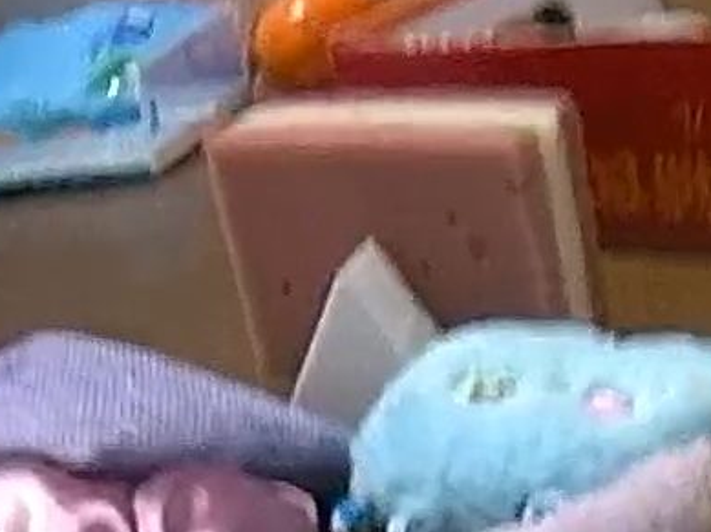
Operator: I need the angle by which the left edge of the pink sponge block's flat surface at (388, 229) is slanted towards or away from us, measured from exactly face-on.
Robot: 36 degrees away from us
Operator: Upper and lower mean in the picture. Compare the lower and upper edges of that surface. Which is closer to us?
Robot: the upper edge
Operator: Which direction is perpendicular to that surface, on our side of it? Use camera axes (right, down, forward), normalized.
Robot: x=-0.56, y=0.38, z=-0.73
